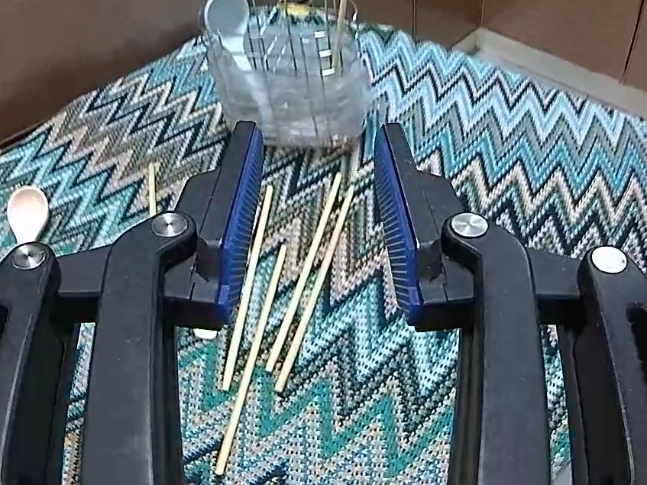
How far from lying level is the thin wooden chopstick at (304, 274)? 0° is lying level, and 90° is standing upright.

0°

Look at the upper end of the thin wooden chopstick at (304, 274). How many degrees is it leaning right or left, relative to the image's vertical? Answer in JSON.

{"direction": "right", "degrees": 20}

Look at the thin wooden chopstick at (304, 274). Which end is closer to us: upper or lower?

the lower end

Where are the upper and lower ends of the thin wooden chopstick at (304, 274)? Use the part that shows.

(339, 173) and (268, 372)

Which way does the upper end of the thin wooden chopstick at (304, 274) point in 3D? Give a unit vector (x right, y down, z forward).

x=0.26, y=-0.81, z=0.52

